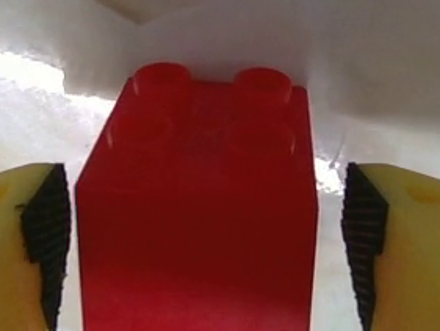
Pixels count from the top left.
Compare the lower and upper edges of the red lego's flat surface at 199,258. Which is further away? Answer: lower
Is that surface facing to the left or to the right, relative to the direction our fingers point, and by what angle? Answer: left by 5 deg
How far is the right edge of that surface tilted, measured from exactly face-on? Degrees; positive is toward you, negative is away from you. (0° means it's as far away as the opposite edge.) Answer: 7
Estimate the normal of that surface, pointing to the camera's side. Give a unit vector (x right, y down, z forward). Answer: (-0.06, 0.54, -0.84)
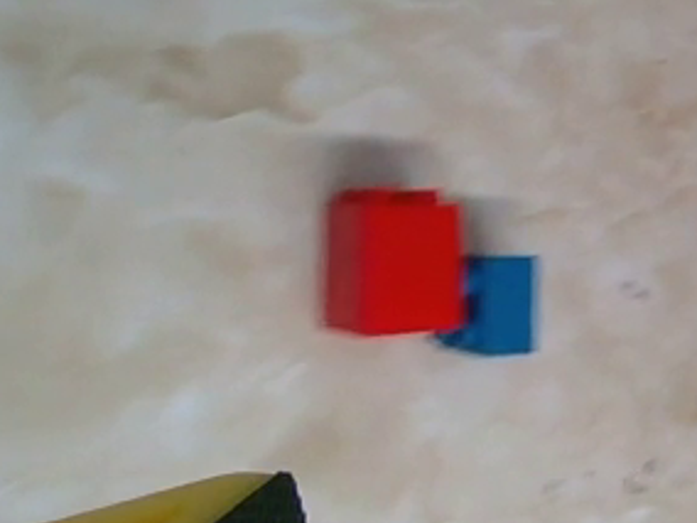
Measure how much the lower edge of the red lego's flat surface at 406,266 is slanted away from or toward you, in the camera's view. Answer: away by 4 deg
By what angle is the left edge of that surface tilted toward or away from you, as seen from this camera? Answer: toward by 26 deg
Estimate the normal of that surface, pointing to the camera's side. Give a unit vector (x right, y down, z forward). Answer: (0.39, 0.05, -0.92)
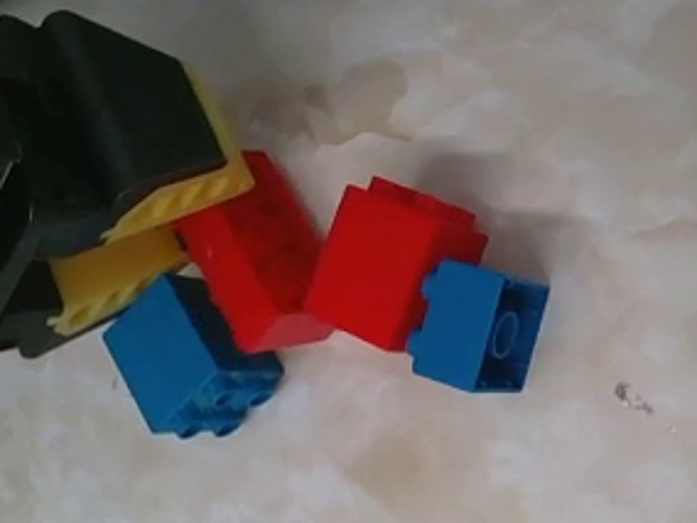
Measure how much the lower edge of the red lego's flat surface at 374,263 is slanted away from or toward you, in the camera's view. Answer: toward by 8 deg
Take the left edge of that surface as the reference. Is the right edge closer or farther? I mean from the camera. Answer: closer
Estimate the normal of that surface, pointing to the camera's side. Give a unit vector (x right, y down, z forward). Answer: (-0.55, -0.12, -0.83)
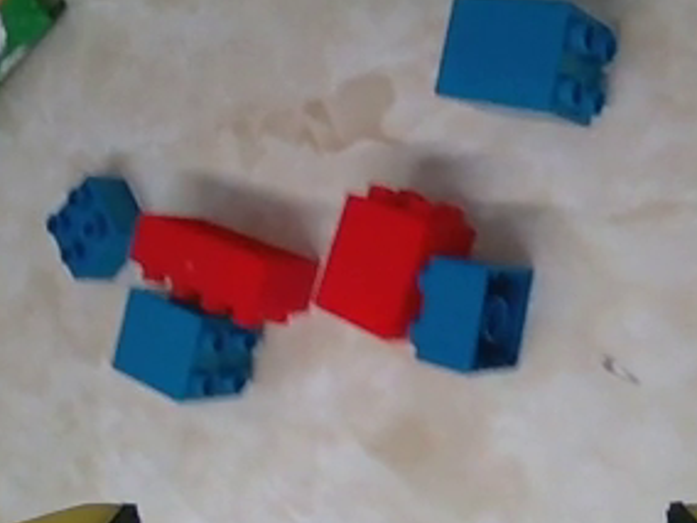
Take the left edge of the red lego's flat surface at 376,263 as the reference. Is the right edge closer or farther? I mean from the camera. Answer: closer
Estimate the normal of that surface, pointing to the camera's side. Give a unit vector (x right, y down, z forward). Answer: (-0.59, -0.04, -0.81)
